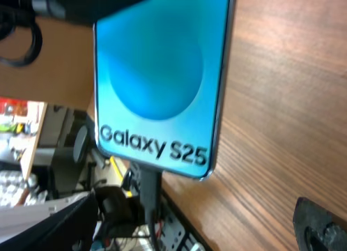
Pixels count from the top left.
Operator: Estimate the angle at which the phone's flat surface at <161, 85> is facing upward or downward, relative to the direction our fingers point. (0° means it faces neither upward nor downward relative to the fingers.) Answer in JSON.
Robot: {"direction": "up", "degrees": 14}
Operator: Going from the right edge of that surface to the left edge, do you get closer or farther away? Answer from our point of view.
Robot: farther away
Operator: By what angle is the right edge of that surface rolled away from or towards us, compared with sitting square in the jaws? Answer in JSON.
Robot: {"direction": "towards", "degrees": 21}
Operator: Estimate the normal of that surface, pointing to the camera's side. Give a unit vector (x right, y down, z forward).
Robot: [-0.45, 0.17, -0.88]
